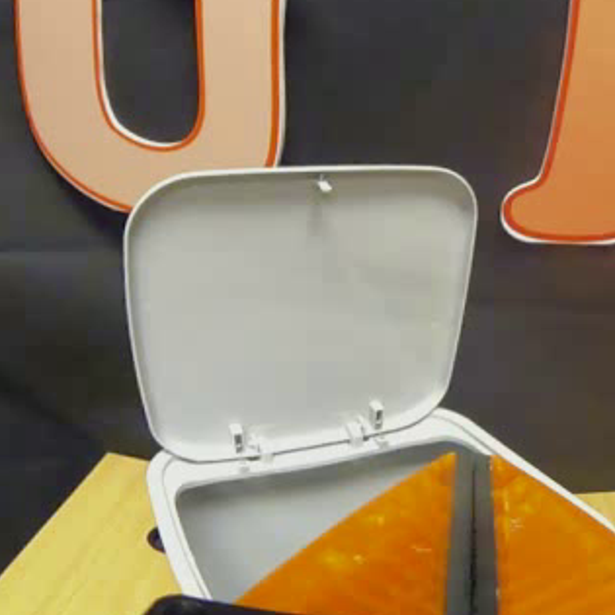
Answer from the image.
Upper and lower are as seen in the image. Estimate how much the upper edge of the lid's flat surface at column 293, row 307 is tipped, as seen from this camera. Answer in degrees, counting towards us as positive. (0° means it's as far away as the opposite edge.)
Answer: 32
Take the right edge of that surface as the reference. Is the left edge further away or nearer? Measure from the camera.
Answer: nearer
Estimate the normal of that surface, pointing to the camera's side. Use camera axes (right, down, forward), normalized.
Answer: (0.33, 0.50, -0.80)
